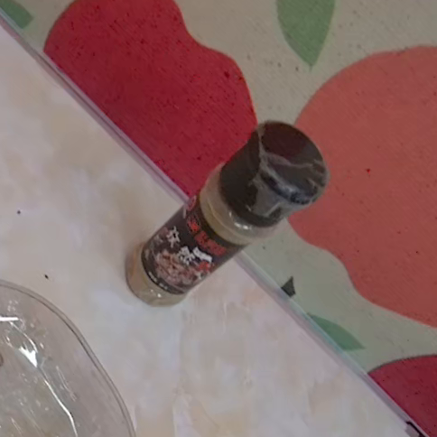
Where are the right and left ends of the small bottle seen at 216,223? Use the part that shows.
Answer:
312,141 and 133,293
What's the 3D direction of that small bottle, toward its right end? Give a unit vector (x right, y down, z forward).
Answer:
(0.62, -0.52, -0.59)
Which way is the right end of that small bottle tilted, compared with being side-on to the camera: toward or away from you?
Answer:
Toward
